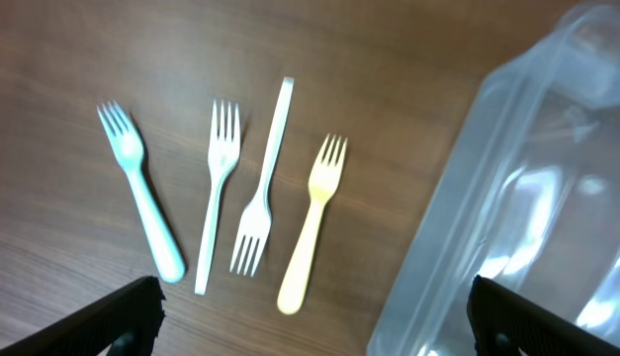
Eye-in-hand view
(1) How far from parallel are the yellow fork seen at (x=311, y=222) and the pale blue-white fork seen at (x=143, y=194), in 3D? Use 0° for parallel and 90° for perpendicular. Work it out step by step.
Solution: Ends: upper (x=335, y=135); lower (x=287, y=314)
Axis, lower to upper (right, down, forward): (0.26, -0.97, -0.01)
Other ends: upper (x=110, y=102); lower (x=175, y=282)
Other axis, lower to upper: (-0.34, -0.94, 0.00)
Result: 35°.
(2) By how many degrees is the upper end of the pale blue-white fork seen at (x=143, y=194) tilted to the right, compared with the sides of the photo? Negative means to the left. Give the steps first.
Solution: Ends: upper (x=110, y=102); lower (x=175, y=282)
Result: -20
